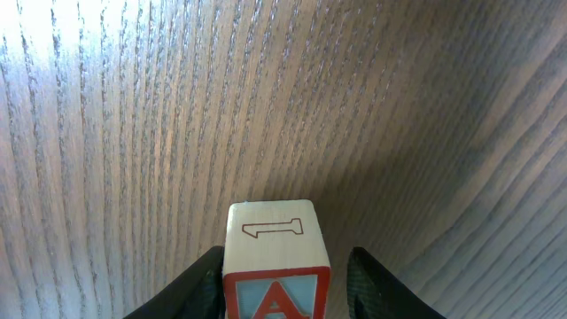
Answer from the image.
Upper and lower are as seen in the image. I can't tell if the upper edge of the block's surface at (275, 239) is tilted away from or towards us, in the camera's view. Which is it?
away from us
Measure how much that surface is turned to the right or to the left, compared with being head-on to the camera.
4 degrees to the left
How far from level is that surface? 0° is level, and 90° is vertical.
87 degrees
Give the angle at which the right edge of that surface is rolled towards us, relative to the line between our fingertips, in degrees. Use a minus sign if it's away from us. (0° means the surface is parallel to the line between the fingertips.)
2
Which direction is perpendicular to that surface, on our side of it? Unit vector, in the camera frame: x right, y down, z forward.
(-0.03, -0.85, -0.53)
